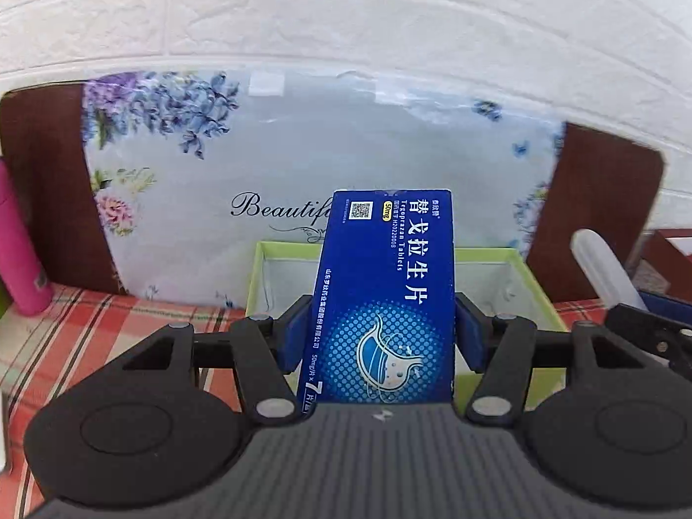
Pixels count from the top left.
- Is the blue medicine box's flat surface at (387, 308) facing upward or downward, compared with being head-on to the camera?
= Up.
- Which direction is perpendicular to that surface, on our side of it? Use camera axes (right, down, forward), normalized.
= x=-0.15, y=-0.53, z=-0.83
